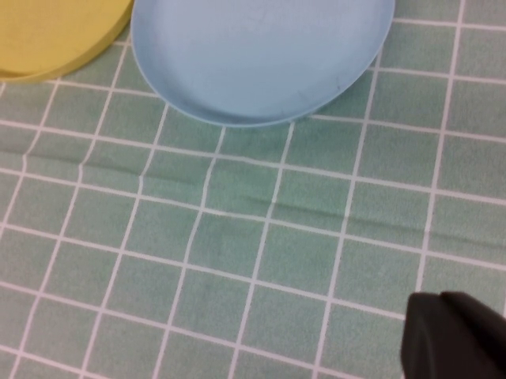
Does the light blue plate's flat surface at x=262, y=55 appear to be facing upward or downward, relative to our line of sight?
Up.
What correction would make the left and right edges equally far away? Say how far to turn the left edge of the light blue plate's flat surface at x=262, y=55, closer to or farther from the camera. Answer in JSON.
{"turn": "closer", "degrees": 12}
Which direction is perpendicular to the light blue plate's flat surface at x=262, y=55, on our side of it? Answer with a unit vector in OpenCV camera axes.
x=-0.19, y=-0.29, z=-0.94
